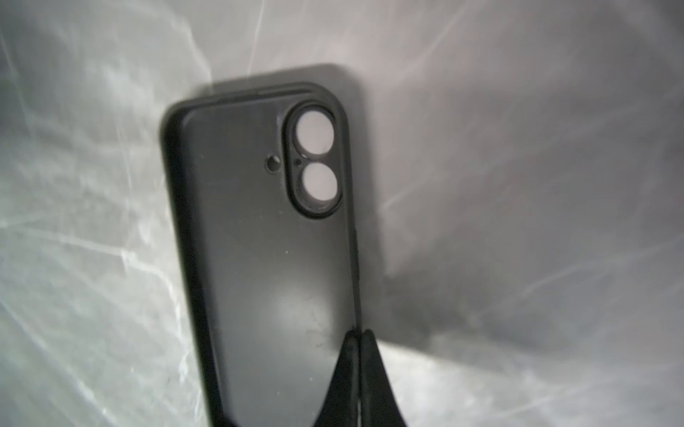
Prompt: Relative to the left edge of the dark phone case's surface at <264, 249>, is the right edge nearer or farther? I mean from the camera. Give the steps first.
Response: Normal (right, down, forward): [-0.24, 0.20, -0.95]
Result: nearer

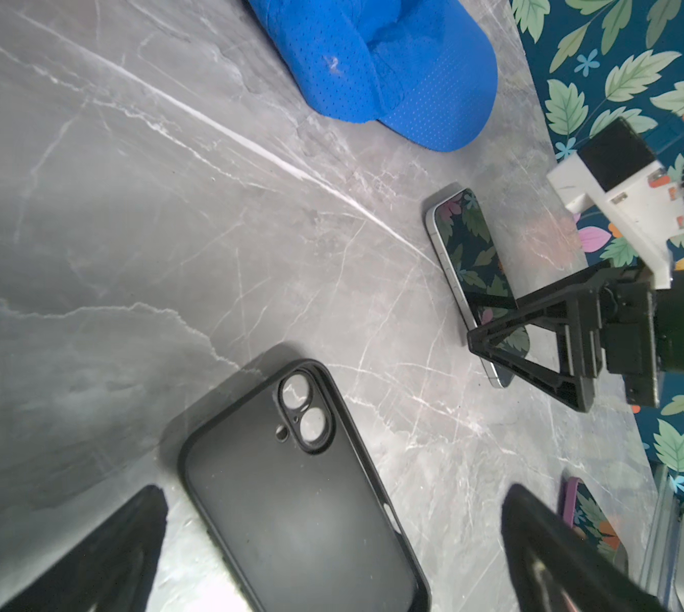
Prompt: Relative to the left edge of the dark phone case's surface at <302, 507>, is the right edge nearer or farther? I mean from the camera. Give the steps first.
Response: Normal (right, down, forward): [0.62, -0.18, -0.77]
Result: farther

